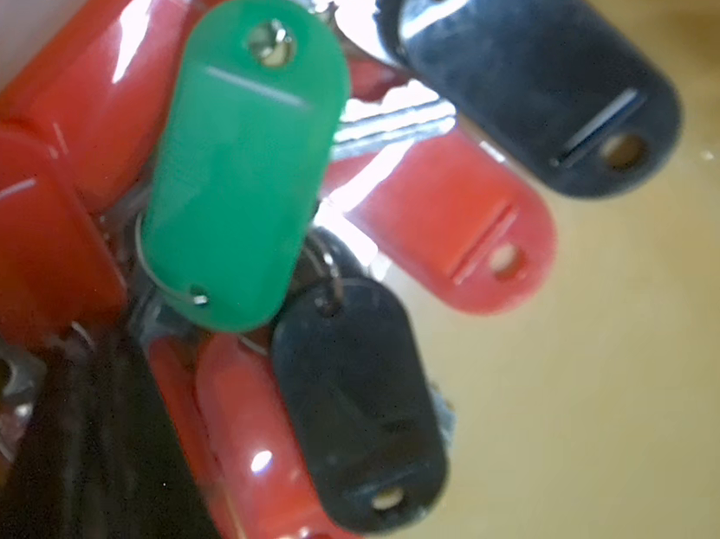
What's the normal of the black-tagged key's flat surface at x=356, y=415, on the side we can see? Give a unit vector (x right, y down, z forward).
x=0.41, y=0.47, z=-0.78
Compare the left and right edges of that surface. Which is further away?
The right edge.
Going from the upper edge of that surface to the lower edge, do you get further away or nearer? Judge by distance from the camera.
Further away.
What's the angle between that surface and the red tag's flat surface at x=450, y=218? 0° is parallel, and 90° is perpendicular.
8°.
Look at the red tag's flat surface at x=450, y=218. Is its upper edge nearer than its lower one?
Yes.
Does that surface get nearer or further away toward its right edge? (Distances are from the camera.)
Further away.
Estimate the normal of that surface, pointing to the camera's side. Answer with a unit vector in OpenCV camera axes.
x=0.30, y=0.45, z=-0.84
